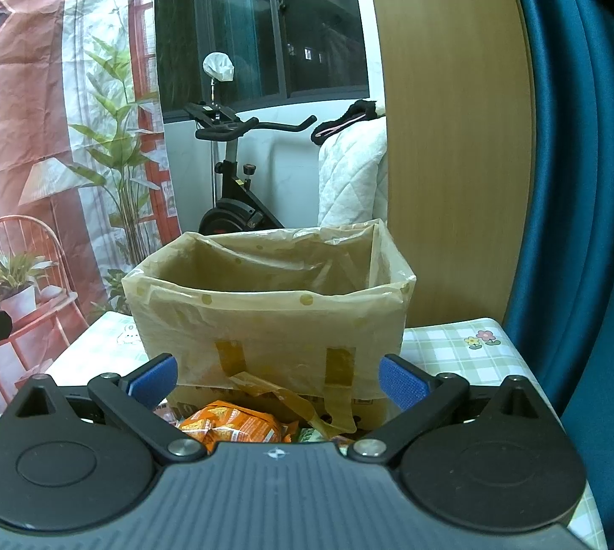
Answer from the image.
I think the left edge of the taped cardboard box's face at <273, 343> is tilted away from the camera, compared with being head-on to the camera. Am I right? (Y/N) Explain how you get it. Normal (right, down, forward): x=-0.10, y=0.46, z=-0.88
Result: Y
